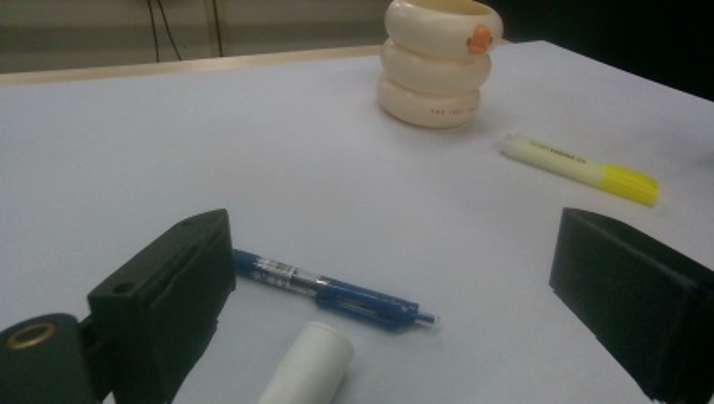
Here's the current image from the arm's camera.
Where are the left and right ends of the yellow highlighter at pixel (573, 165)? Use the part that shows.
(502, 141) and (658, 195)
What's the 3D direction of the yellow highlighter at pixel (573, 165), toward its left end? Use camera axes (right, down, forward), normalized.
(-0.87, -0.39, 0.31)
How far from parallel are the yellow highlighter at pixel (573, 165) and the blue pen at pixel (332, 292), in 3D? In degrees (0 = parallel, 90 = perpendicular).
11 degrees
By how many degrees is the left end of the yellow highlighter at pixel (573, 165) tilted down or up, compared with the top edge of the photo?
19 degrees up
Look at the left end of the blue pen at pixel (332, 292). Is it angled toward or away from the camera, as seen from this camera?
Away from the camera
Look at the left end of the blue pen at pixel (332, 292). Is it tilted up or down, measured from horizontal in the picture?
Up
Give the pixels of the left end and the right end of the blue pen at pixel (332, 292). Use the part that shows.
(230, 258) and (434, 327)
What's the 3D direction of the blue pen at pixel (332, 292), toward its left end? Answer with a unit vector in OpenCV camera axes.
(-0.95, -0.27, 0.17)
